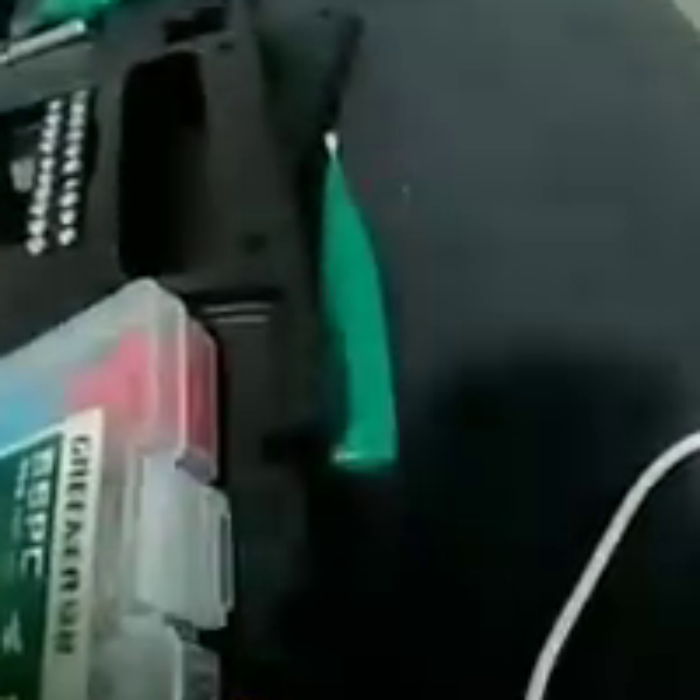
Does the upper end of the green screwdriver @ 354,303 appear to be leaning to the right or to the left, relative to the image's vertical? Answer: Left
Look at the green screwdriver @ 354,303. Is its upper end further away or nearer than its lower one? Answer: Further away
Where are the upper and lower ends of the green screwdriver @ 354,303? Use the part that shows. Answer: 325,135 and 374,473
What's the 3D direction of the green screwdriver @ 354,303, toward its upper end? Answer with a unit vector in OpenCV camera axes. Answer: x=-0.09, y=-0.77, z=0.63
